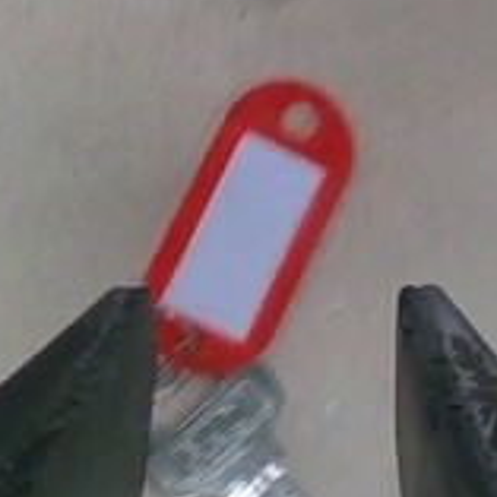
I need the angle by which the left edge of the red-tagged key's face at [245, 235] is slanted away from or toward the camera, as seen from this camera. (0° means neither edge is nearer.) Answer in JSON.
{"direction": "toward", "degrees": 13}
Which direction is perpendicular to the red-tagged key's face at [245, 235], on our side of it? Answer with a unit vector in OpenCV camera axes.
[0.22, 0.00, -0.97]
